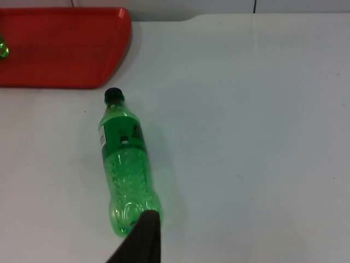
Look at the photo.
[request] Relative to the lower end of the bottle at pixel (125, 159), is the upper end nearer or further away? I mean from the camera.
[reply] further away
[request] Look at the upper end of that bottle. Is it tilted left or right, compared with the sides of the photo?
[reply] left
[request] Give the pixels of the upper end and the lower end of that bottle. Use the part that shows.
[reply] (113, 87) and (138, 233)
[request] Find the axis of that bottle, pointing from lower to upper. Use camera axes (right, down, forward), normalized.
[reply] [-0.23, -0.67, 0.70]
